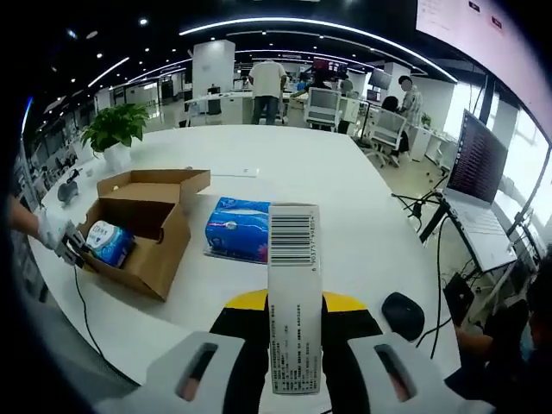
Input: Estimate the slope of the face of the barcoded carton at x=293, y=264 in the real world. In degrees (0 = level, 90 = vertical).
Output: 30°
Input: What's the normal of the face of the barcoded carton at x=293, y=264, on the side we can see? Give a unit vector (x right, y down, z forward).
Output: [-0.03, -0.34, -0.94]
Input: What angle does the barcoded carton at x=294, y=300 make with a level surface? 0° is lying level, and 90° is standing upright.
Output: 28°
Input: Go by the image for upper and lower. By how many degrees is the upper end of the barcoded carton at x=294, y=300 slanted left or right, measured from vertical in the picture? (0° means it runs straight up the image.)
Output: 2° left
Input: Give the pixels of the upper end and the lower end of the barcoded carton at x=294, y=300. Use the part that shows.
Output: x=291, y=203 and x=297, y=394
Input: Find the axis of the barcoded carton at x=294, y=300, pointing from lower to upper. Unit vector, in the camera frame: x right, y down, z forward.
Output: [0.00, -0.93, 0.38]
